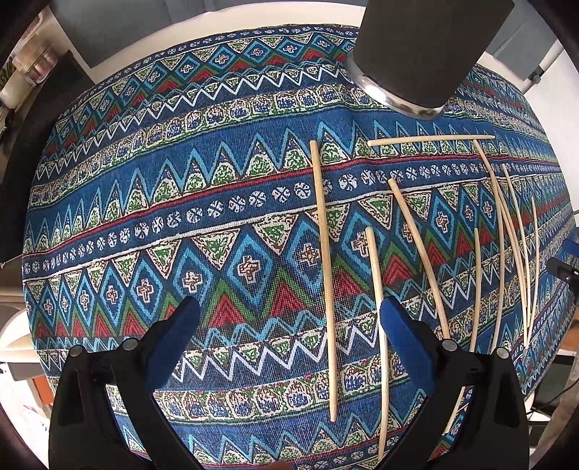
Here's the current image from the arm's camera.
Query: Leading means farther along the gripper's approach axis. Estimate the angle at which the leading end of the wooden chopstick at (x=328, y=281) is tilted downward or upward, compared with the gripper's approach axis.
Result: 64 degrees up
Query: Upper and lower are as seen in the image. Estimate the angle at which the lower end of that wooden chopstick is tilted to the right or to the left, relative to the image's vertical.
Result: 4 degrees right
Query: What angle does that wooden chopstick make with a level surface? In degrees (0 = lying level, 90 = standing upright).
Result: 0 degrees
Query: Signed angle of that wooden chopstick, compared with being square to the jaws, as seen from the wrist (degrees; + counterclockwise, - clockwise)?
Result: 5
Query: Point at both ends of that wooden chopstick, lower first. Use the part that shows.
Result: (x=333, y=421) and (x=312, y=140)
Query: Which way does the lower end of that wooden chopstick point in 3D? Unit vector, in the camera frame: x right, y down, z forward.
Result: (0.07, 0.98, -0.19)
